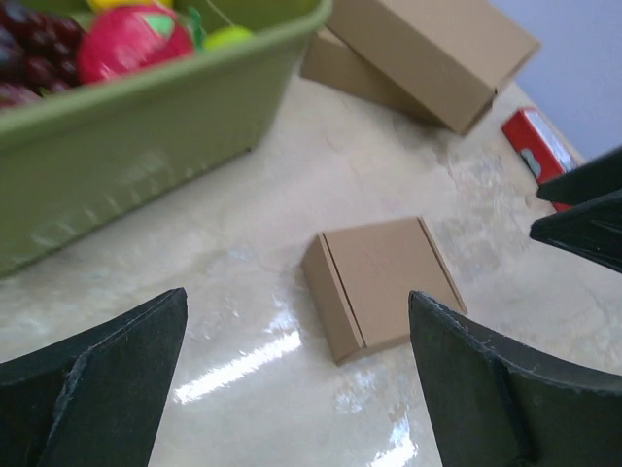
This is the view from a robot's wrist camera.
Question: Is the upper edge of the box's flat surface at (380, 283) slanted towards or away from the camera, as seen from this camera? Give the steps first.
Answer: Normal (right, down, forward): [0.28, -0.48, -0.83]
Result: away

